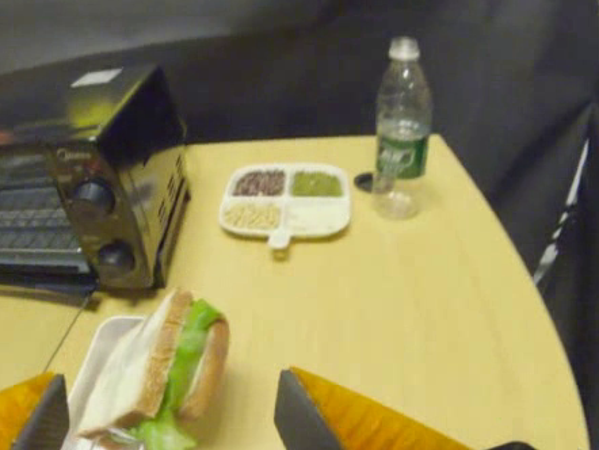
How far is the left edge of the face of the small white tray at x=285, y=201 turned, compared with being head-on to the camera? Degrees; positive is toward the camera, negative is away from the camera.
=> -2
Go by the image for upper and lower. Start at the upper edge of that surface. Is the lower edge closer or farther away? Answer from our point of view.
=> closer
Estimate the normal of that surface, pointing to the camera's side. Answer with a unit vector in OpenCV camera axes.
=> x=0.00, y=-0.76, z=-0.65
